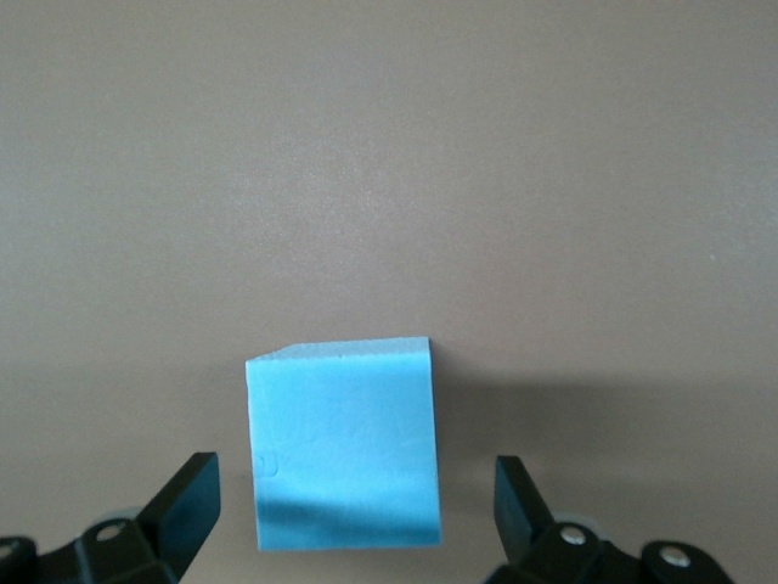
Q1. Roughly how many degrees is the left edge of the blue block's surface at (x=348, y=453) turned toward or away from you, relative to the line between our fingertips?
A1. 5° away.

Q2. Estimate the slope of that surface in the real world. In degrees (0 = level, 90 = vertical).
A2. 1°.

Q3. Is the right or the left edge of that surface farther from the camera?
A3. Left.

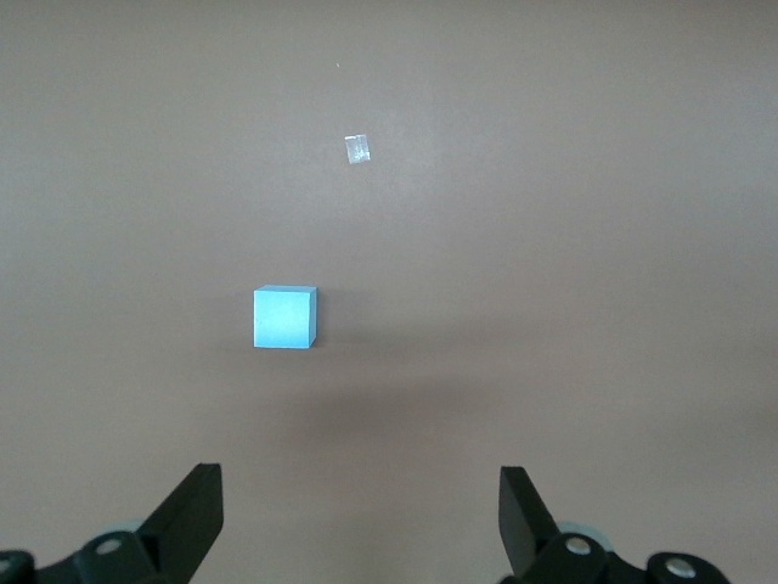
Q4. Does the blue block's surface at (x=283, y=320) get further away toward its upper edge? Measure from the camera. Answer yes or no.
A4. No.

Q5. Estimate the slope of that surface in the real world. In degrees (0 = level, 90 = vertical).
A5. 4°.

